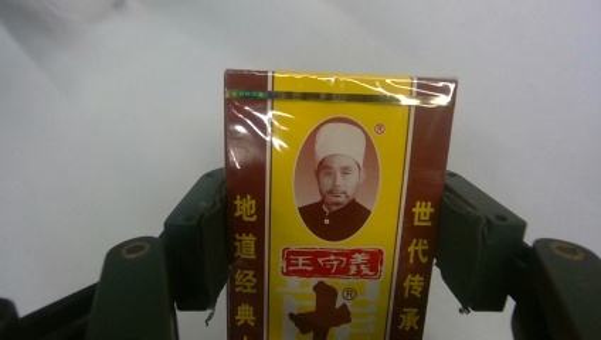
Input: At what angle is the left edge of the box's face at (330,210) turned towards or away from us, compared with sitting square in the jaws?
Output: away from us by 1°
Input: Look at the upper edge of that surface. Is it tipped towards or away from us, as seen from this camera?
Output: towards us
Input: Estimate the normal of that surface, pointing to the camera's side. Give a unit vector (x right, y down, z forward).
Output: (-0.01, 0.18, -0.98)
